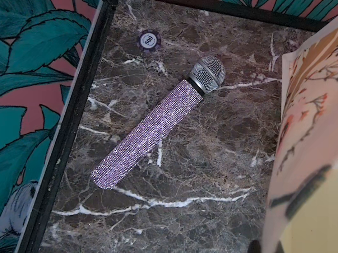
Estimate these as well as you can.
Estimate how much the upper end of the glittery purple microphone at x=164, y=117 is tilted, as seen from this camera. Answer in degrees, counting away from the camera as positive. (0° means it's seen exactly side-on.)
-7
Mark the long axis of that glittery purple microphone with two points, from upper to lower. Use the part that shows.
x=219, y=60 and x=98, y=185
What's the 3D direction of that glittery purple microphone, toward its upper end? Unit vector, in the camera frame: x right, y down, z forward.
[0.68, -0.72, -0.12]
